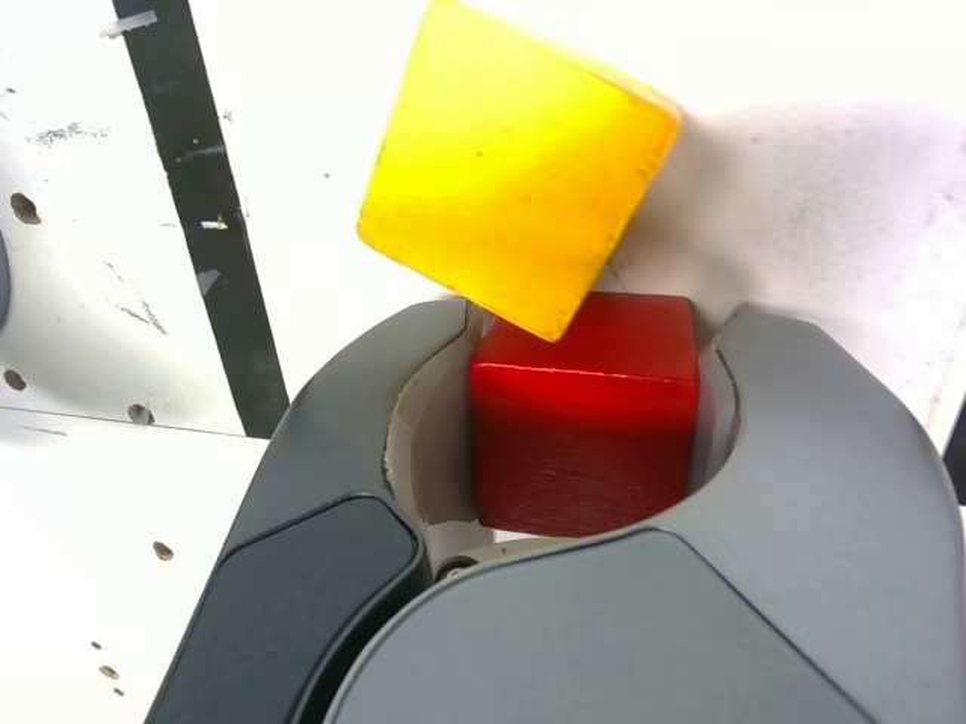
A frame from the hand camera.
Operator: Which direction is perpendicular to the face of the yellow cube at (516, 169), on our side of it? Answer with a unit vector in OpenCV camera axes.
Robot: (-0.24, 0.45, -0.86)
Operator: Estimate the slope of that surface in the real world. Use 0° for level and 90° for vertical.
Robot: 0°
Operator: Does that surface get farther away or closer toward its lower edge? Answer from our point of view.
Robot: Farther away
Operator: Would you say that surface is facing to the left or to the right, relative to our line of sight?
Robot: To the left
